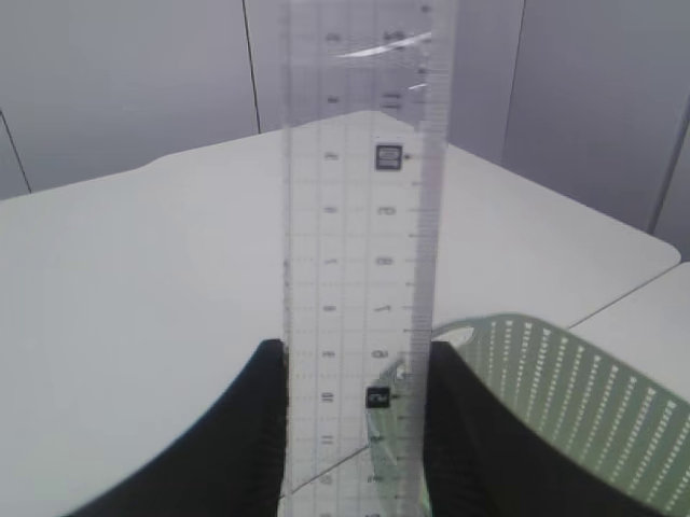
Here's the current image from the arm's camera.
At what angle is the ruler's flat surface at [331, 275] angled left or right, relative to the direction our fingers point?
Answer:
0 degrees
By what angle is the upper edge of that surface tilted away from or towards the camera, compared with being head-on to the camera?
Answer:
Towards by 17 degrees
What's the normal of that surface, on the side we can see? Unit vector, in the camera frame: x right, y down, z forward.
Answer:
(-0.01, 0.26, -0.97)
